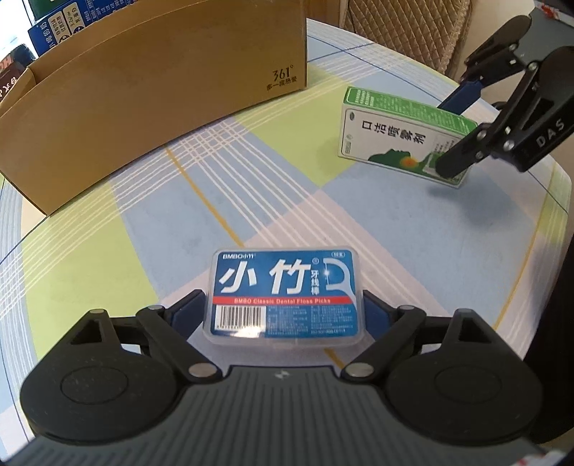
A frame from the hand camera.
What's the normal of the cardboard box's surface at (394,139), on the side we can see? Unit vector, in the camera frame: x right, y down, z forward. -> [-0.31, 0.82, -0.48]
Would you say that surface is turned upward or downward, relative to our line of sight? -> down
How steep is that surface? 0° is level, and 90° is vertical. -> 88 degrees
